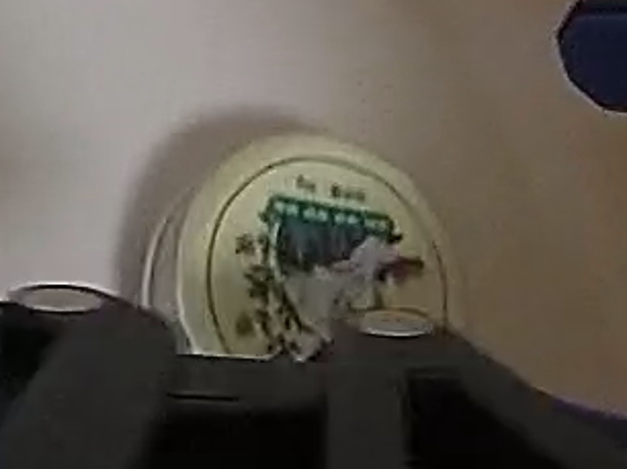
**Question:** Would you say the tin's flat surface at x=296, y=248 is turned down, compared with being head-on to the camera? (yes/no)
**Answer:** No.

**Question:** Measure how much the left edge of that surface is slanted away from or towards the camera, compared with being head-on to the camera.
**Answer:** Towards the camera by 29 degrees.

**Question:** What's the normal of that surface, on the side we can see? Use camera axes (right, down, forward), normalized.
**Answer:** [0.47, -0.35, -0.81]

